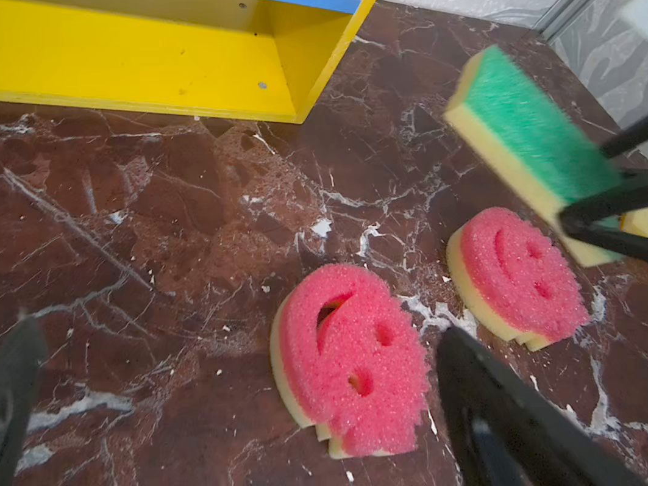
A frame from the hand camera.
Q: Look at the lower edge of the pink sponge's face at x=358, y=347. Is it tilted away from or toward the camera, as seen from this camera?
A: Toward
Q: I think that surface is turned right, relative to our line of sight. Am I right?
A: Yes
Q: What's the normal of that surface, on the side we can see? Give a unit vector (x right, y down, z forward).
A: [0.44, -0.43, -0.79]
